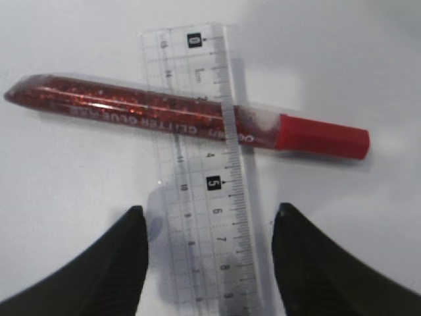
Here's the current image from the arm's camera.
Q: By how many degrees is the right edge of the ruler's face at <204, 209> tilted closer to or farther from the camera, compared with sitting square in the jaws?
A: closer by 6 degrees
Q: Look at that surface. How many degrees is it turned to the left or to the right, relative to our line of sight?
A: left by 6 degrees
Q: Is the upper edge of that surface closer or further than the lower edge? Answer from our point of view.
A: closer
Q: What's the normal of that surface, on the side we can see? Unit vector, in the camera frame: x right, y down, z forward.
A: x=-0.08, y=0.12, z=-0.99
